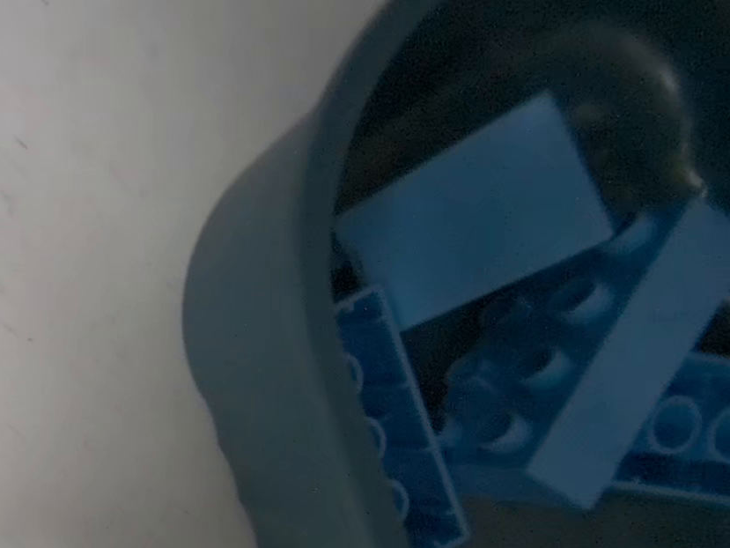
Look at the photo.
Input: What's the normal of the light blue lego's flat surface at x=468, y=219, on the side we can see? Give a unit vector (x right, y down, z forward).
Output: [-0.05, 0.25, -0.97]
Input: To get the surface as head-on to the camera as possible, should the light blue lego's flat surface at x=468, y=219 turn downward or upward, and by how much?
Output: turn it up by 12 deg
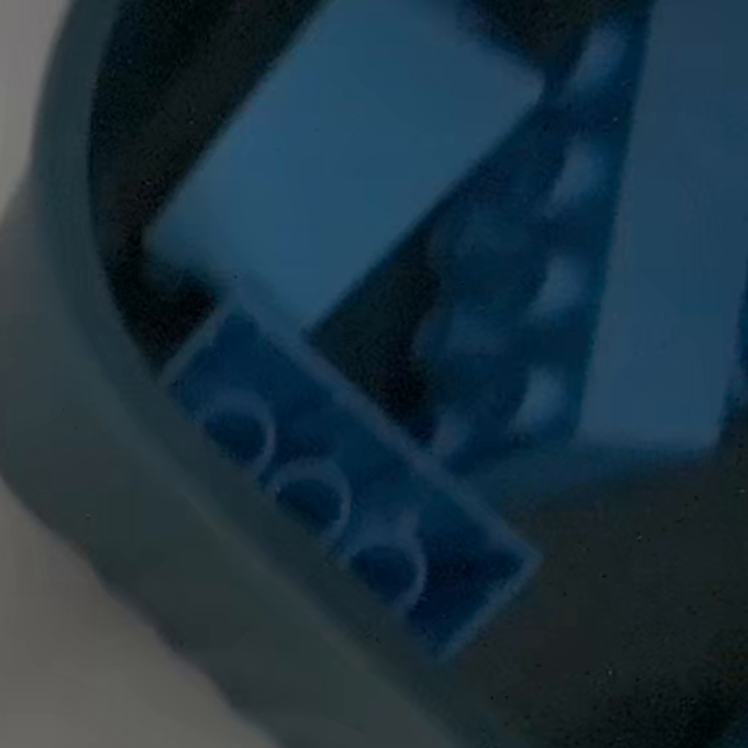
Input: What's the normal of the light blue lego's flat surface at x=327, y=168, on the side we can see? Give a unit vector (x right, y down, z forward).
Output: [0.09, 0.35, -0.93]
